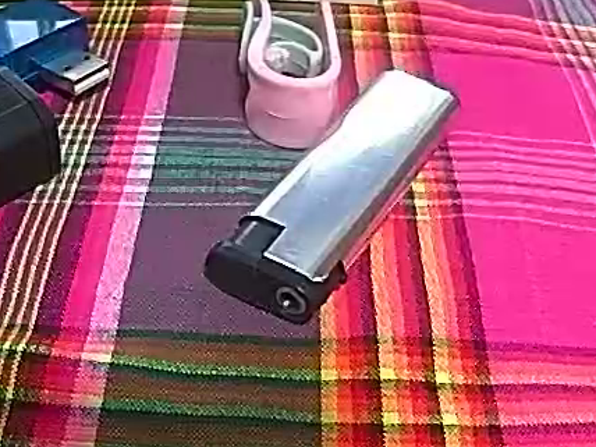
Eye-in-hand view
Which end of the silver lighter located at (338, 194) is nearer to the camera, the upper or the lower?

the lower end

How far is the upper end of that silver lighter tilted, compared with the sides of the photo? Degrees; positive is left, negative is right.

-38

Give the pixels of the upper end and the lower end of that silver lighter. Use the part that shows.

(429, 75) and (246, 313)

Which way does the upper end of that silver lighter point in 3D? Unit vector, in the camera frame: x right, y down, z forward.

[0.45, -0.57, 0.69]

